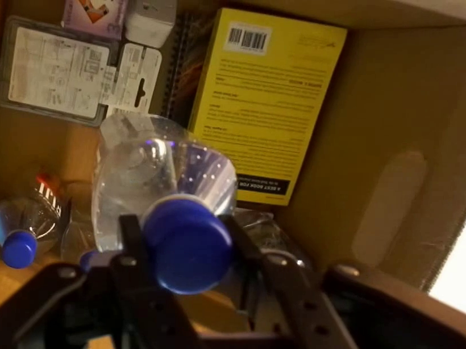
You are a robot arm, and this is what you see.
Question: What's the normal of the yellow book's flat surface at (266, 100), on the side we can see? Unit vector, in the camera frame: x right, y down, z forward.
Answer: x=0.30, y=0.32, z=-0.90

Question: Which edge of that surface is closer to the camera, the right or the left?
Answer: left

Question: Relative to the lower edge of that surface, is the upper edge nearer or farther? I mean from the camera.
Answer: nearer

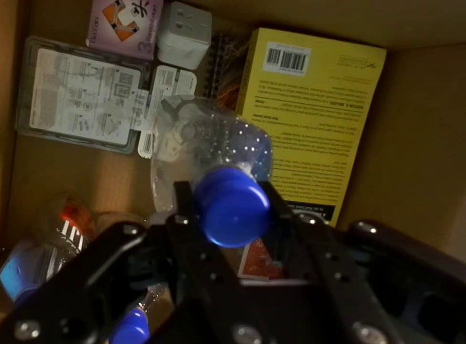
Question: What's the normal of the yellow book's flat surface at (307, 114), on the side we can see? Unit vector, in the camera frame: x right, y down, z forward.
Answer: x=0.28, y=0.28, z=-0.92

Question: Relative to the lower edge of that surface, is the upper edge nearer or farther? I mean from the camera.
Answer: nearer

